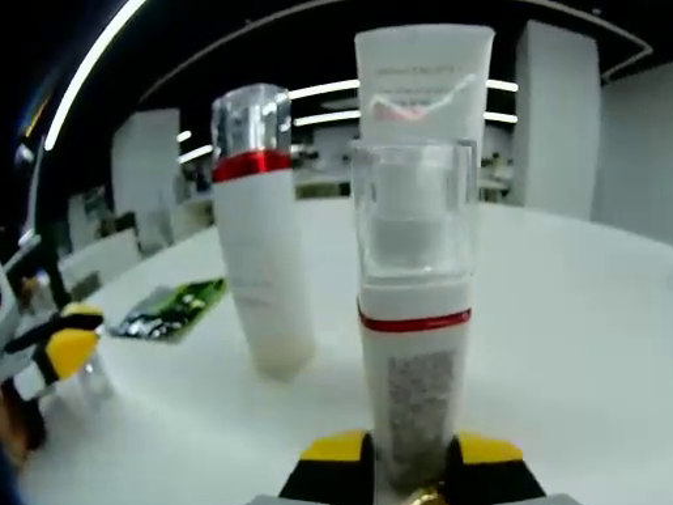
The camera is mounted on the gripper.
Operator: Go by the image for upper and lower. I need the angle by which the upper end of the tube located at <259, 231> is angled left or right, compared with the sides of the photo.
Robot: left by 8 degrees
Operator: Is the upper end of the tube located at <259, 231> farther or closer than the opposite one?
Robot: closer
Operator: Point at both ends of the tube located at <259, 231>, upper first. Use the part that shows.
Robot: <253, 85> and <293, 375>
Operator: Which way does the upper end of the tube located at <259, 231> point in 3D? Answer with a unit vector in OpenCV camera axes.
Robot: x=-0.11, y=-0.97, z=-0.23
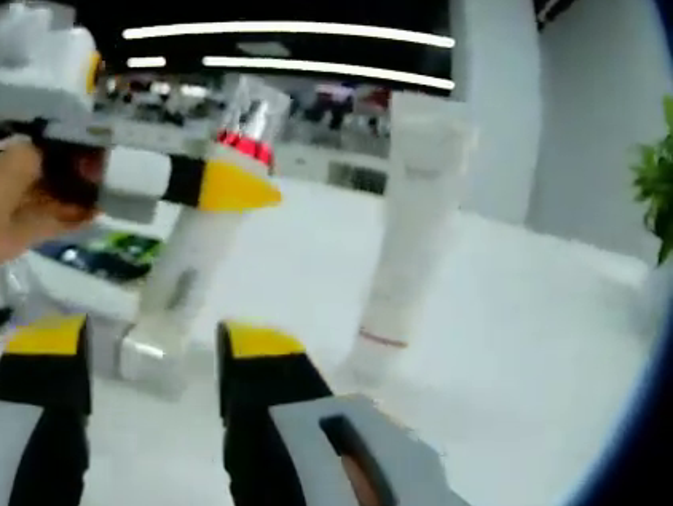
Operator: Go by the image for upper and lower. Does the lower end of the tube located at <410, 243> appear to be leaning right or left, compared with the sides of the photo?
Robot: left
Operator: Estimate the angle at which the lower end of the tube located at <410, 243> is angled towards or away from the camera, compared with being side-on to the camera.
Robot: away by 14 degrees
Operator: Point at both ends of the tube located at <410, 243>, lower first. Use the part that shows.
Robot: <364, 386> and <424, 94>
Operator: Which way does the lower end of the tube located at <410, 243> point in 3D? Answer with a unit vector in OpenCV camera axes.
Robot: x=-0.17, y=0.95, z=0.26
